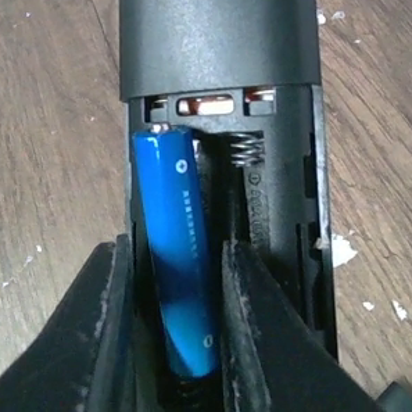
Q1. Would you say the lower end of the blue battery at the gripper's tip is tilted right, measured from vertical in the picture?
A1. yes

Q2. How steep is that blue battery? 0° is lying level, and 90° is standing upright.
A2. 33°

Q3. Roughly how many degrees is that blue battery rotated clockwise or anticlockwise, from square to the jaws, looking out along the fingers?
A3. 9° anticlockwise

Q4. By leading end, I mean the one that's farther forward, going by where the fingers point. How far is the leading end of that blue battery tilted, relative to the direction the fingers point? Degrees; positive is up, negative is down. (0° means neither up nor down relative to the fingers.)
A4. 69

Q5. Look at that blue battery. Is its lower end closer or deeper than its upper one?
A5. deeper

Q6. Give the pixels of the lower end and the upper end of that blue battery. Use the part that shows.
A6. (x=198, y=377) and (x=161, y=126)

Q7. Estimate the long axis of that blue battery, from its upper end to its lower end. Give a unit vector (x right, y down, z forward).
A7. (0.13, 0.94, 0.30)

